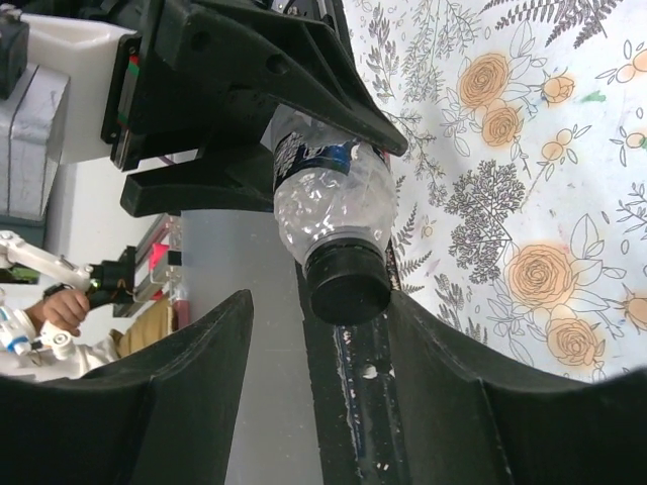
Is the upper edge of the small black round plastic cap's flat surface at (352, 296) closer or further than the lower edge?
closer
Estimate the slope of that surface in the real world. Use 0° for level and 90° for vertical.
65°
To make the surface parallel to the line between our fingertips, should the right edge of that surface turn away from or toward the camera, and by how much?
0°
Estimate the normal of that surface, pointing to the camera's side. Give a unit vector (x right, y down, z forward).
x=0.00, y=0.58, z=-0.81
